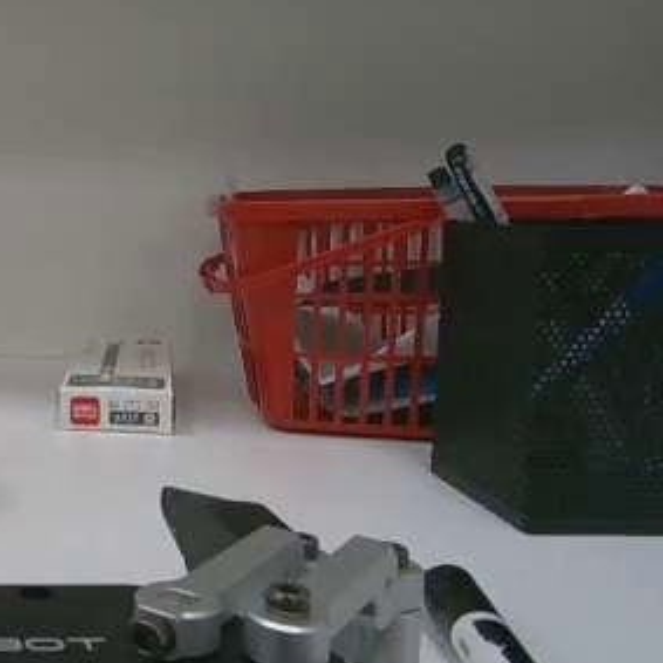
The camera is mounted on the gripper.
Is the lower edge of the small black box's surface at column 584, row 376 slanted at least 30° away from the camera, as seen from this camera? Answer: no
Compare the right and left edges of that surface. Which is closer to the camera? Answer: the left edge
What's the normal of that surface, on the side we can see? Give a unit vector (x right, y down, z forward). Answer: (0.29, 0.17, -0.94)
